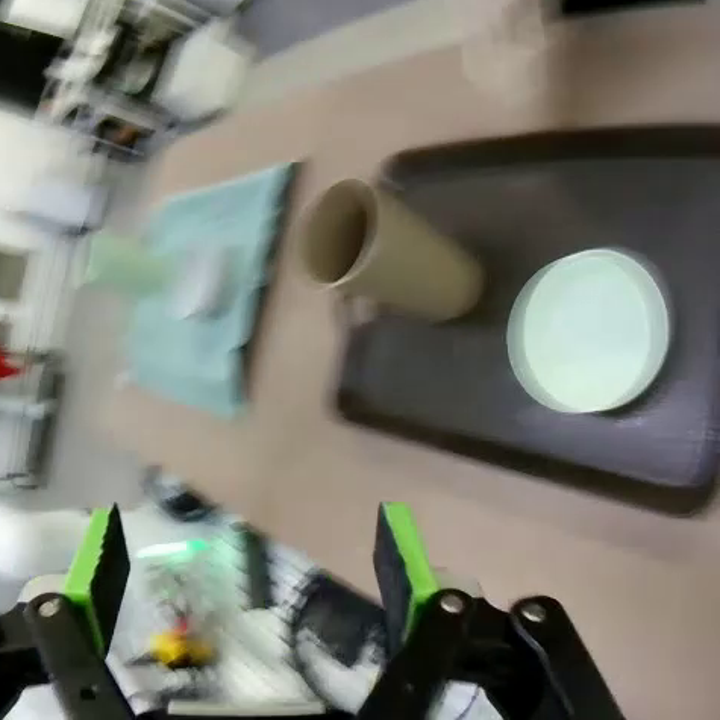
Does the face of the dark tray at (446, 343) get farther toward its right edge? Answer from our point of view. Nope.
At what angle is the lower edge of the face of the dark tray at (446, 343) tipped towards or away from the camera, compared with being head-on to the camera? 12 degrees towards.
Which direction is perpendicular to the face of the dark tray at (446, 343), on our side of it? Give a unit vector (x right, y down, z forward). [-0.66, -0.16, -0.74]
